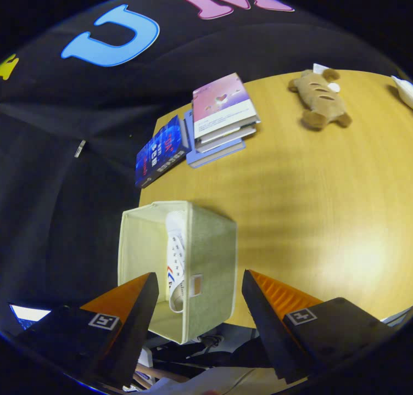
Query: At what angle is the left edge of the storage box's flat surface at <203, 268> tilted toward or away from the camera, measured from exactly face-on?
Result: toward by 57 deg
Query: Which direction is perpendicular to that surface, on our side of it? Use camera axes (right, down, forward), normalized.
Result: x=0.84, y=-0.13, z=-0.53
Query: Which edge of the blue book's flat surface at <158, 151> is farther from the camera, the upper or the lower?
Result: upper
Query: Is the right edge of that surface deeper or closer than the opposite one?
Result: closer
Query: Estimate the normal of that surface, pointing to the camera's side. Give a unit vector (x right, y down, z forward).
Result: x=-0.66, y=-0.20, z=-0.72
